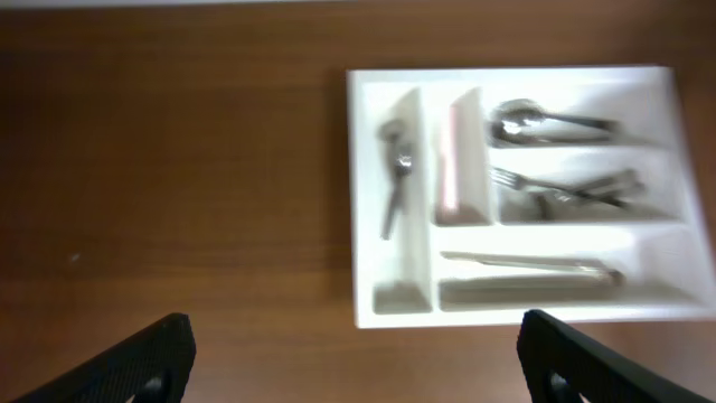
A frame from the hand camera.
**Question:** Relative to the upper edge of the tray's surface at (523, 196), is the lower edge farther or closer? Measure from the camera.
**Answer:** closer

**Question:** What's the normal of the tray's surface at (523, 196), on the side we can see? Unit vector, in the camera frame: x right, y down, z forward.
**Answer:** (0.00, -0.20, -0.98)

